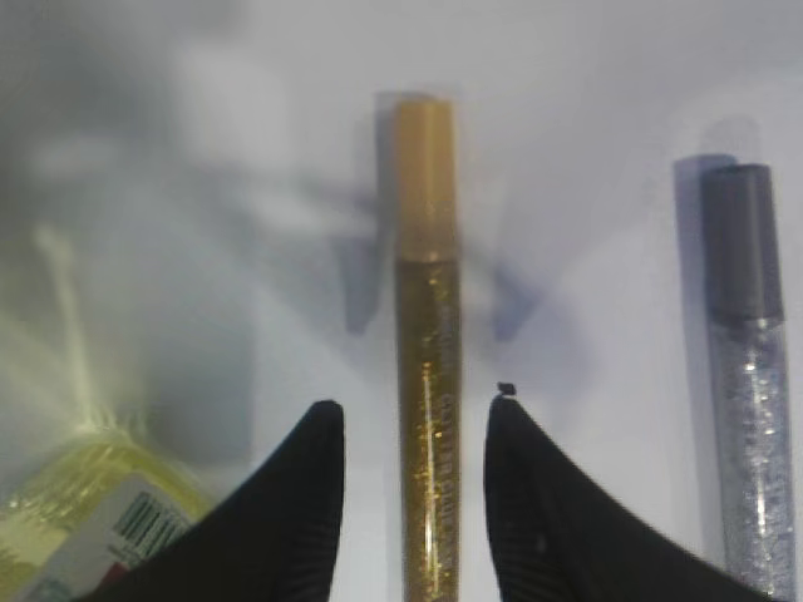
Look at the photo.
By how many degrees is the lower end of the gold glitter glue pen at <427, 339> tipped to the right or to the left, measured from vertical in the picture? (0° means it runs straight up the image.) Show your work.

Ends: lower <434, 601>; upper <420, 98>
Result: Right by 2 degrees.

